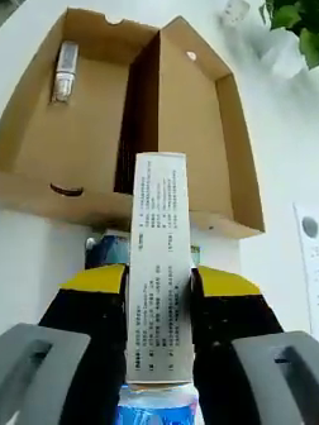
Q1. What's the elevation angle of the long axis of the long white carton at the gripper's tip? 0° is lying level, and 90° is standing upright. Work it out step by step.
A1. Ends: upper x=161, y=153; lower x=156, y=383
Axis, lower to upper (right, down, forward): (0.02, -0.91, 0.41)
Up: (0.33, -0.35, -0.88)
Result: 2°

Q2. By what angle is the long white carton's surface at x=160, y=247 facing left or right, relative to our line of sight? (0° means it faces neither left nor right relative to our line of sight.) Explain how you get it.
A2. Normal (right, down, forward): (0.11, -0.43, -0.90)
Result: 7° right

